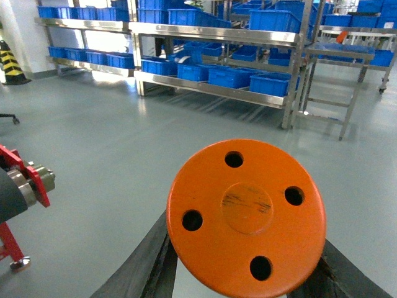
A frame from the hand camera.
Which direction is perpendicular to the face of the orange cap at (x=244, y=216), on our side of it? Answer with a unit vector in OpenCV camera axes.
(-0.05, -0.26, -0.96)
